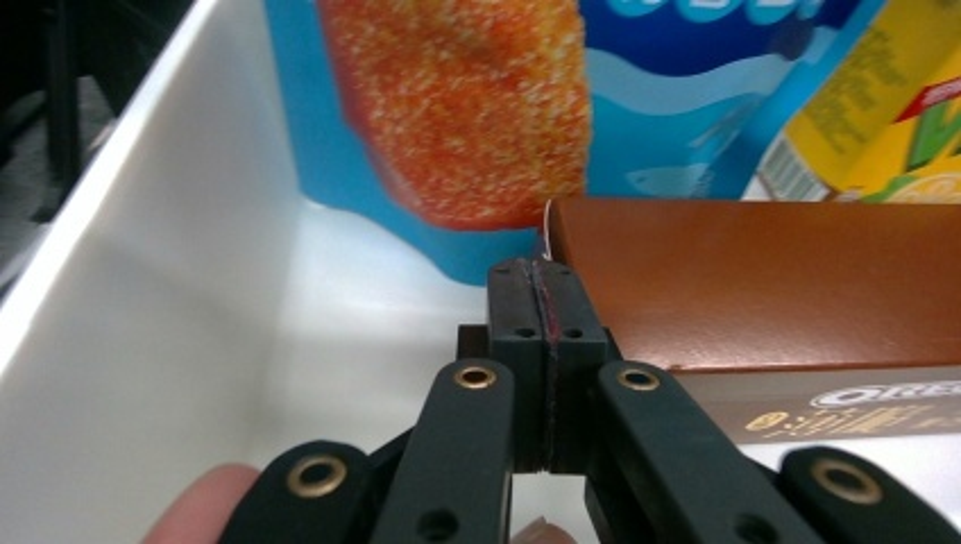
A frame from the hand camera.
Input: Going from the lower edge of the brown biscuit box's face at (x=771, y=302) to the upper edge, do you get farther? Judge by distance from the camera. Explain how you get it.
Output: Normal (right, down, forward): (0.04, -0.66, -0.75)
Result: Yes
